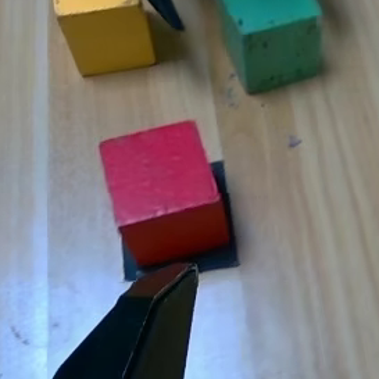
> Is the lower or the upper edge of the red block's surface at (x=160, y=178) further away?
The upper edge
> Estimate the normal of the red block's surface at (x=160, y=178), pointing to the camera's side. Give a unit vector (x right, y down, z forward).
[-0.12, -0.53, -0.84]
